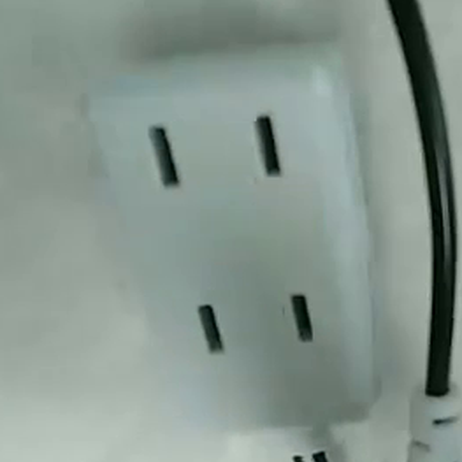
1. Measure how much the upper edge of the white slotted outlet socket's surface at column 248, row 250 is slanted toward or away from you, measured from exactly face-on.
16° toward.
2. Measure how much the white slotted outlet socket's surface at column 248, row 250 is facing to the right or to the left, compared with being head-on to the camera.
10° left.
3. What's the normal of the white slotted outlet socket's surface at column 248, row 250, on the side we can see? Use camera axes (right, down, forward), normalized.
[-0.18, 0.25, -0.95]
